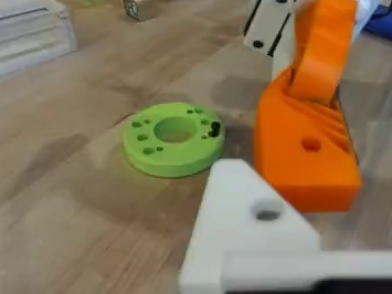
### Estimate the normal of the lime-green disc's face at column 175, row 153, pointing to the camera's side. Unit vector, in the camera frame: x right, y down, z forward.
[-0.04, -0.70, -0.71]

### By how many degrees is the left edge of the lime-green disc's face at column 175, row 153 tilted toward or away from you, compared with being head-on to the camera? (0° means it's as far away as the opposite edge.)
6° away

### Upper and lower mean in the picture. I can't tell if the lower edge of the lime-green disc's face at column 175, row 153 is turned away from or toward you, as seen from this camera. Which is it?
toward

